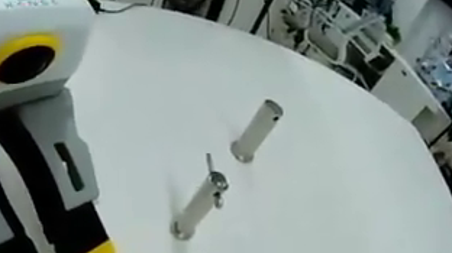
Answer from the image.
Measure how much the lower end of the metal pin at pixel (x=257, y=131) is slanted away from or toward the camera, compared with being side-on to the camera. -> Away by 32 degrees.
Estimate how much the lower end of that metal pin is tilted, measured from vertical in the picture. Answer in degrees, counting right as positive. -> -36
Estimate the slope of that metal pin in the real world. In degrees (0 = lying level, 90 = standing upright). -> 89 degrees.
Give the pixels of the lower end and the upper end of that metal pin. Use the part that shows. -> (x=236, y=158) and (x=277, y=103)
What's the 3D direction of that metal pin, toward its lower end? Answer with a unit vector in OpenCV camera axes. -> (-0.45, 0.69, 0.56)
